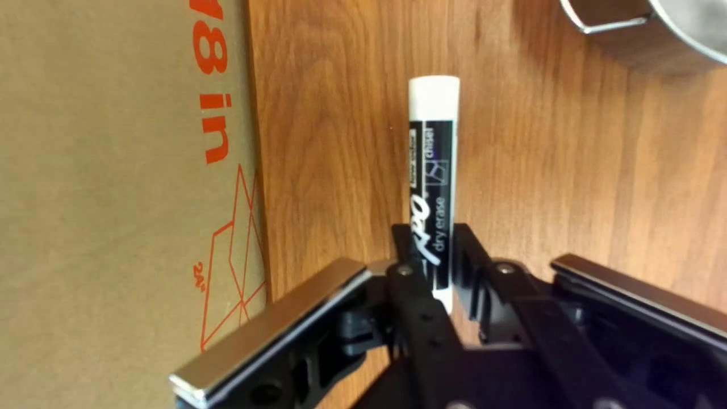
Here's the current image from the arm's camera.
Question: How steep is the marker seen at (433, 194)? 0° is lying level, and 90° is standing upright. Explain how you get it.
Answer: Ends: upper (433, 75); lower (434, 311)
Axis, lower to upper (right, down, forward): (-0.05, -0.97, -0.25)
Up: (-0.17, 0.25, -0.95)
Result: 0 degrees

